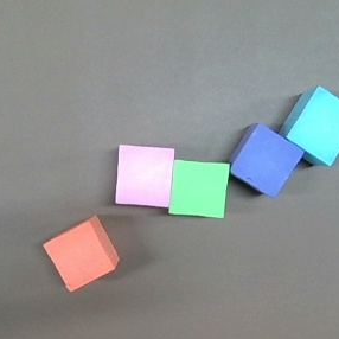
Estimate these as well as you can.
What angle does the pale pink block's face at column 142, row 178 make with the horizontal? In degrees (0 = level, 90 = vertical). 2°
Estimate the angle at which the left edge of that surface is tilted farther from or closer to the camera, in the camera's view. 4° farther from the camera
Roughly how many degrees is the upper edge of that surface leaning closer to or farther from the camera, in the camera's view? 4° closer to the camera
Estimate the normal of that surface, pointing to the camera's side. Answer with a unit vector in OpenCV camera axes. x=-0.01, y=0.05, z=-1.00
